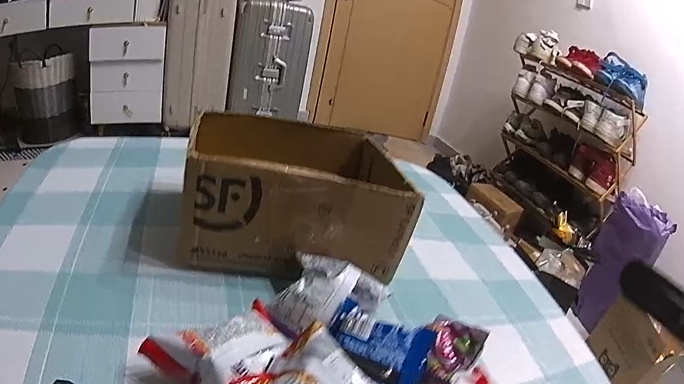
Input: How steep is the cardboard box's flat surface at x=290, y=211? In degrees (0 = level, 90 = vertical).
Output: 89°
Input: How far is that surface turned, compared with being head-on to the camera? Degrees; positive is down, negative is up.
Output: 29
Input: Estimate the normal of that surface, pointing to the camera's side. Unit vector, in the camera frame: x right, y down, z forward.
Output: x=0.17, y=0.44, z=-0.88
